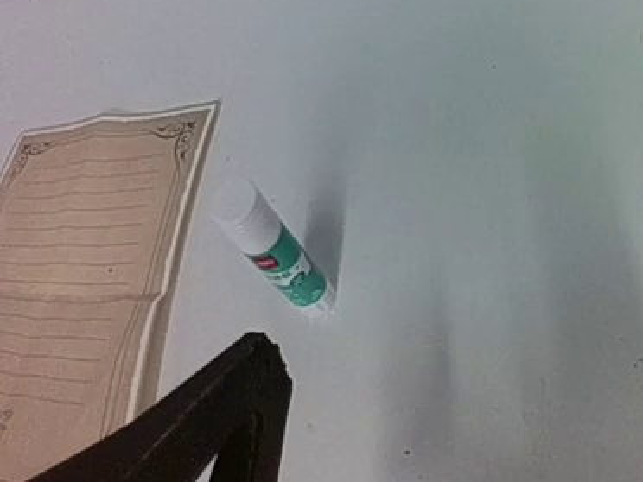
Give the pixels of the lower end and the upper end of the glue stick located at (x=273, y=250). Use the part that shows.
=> (x=329, y=309) and (x=219, y=187)
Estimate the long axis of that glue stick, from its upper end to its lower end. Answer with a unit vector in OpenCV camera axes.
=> (0.38, 0.49, 0.79)
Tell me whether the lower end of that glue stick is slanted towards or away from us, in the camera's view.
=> away
